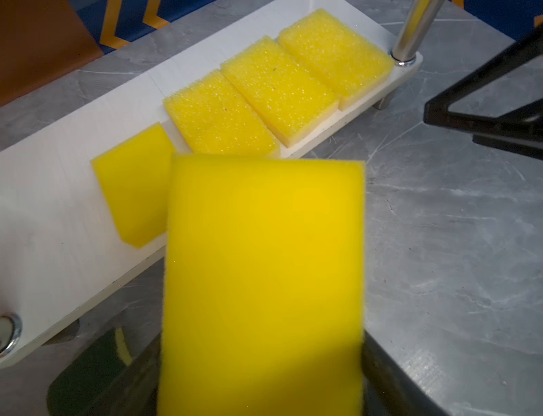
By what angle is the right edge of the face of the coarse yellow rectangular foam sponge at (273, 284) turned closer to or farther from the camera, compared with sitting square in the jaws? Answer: 2 degrees farther
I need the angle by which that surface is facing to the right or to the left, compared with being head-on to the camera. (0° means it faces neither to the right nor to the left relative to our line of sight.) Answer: 6 degrees right
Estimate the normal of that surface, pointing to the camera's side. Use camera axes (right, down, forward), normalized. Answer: (0.09, -0.07, -0.99)
